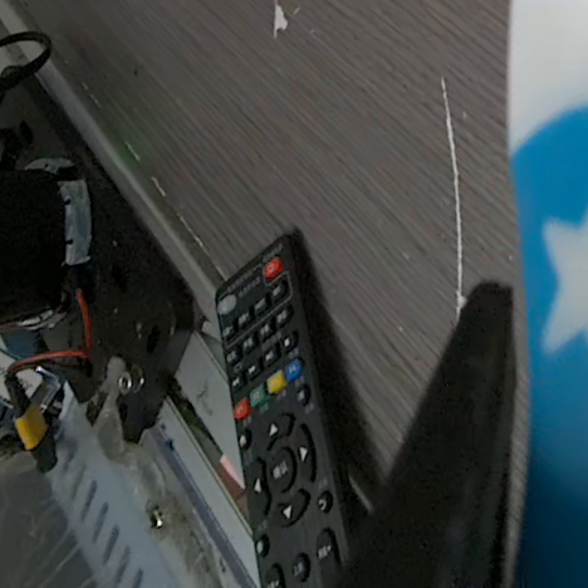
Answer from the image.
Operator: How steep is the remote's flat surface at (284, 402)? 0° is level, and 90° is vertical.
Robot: 9 degrees
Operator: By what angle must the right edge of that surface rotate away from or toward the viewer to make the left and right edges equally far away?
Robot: turn it 49 degrees away from the viewer
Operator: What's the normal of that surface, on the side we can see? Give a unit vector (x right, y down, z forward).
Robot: x=-0.75, y=0.00, z=-0.66
